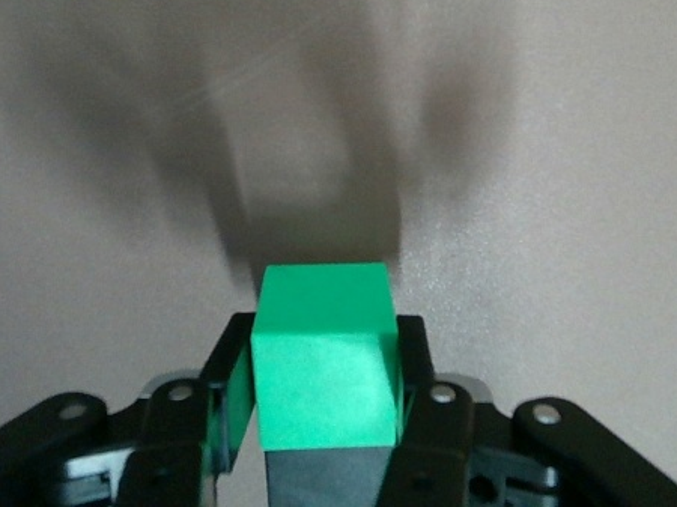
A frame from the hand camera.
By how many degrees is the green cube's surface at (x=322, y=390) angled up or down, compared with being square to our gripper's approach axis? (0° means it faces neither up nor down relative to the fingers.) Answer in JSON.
{"direction": "down", "degrees": 7}

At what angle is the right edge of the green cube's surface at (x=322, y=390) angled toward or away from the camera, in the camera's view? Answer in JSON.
{"direction": "toward", "degrees": 3}

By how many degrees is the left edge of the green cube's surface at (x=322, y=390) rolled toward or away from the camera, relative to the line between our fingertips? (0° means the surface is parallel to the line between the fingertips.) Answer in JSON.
{"direction": "toward", "degrees": 1}

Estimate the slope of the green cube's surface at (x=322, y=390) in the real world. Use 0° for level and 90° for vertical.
9 degrees.

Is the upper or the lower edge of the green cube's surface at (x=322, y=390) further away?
Lower.

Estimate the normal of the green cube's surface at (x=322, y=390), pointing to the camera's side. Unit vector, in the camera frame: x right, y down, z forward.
(-0.03, 0.36, -0.93)

